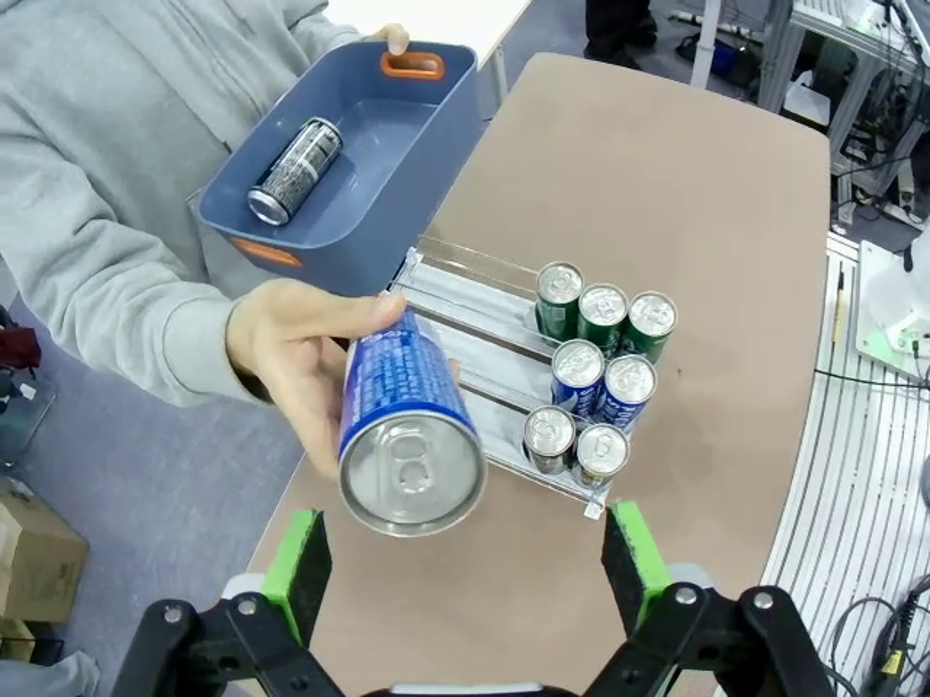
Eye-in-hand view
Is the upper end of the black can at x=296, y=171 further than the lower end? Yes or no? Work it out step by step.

Ends: upper x=332, y=124; lower x=262, y=220
Axis, lower to upper (right, down, forward): [0.43, -0.86, 0.28]
Result: yes

